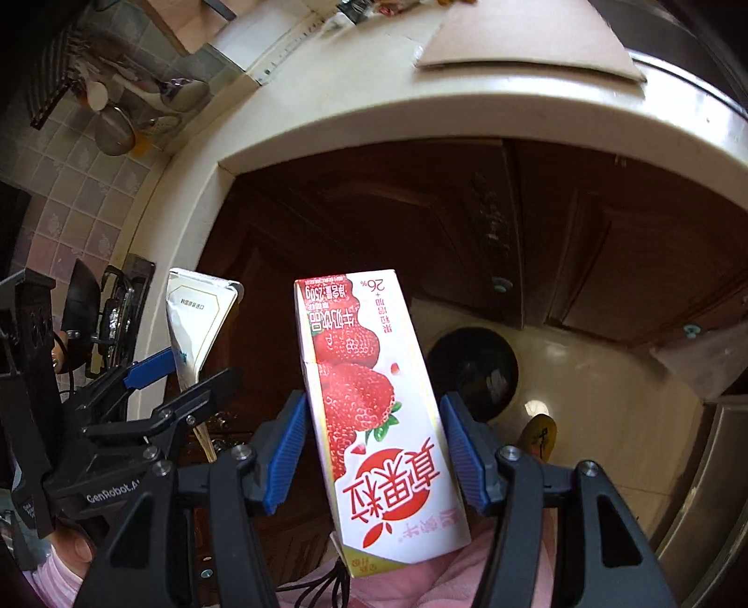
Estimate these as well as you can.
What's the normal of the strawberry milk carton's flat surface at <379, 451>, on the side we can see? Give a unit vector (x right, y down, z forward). (0.08, -0.55, -0.83)
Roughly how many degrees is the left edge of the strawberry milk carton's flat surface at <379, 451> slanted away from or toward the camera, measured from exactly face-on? toward the camera by 5 degrees
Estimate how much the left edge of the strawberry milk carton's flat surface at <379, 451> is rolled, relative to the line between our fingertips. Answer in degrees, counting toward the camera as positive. 4
